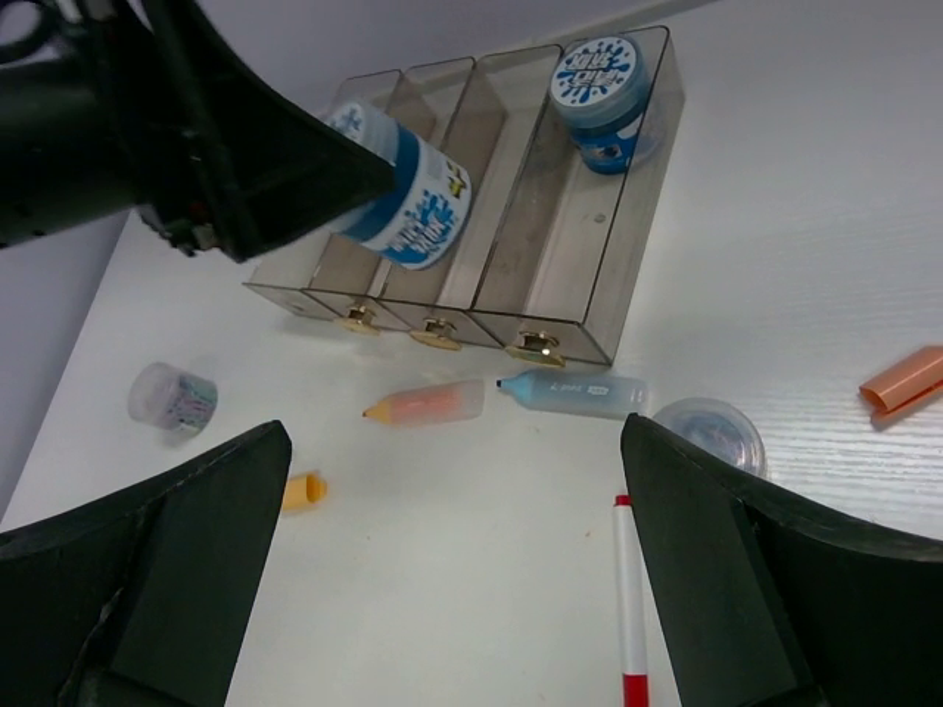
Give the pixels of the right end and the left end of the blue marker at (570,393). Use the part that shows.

(647,400) and (497,387)

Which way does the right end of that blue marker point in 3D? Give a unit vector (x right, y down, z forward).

x=0.85, y=0.05, z=-0.53

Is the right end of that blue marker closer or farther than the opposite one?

Closer

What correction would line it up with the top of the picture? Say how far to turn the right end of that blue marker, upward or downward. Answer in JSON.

{"turn": "up", "degrees": 5}

